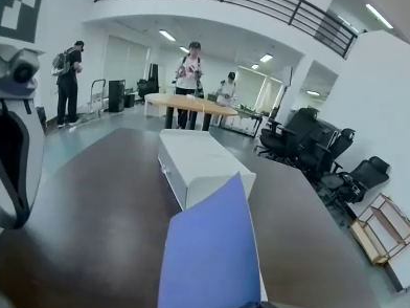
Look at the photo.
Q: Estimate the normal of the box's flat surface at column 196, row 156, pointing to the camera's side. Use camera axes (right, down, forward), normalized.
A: x=0.13, y=-0.91, z=-0.39
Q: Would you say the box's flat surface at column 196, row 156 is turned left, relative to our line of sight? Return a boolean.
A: false
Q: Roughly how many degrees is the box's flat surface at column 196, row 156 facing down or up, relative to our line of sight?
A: up by 65 degrees
